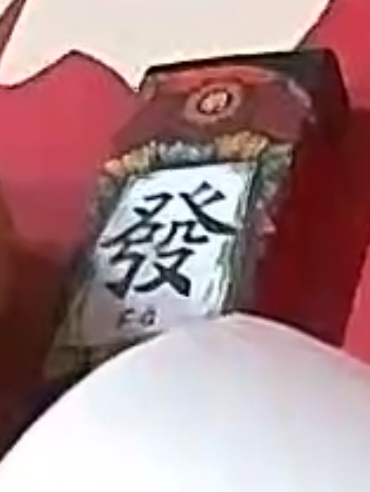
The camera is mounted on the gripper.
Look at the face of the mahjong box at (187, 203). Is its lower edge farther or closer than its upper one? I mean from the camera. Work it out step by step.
Normal (right, down, forward): [-0.32, -0.65, -0.69]
Result: closer
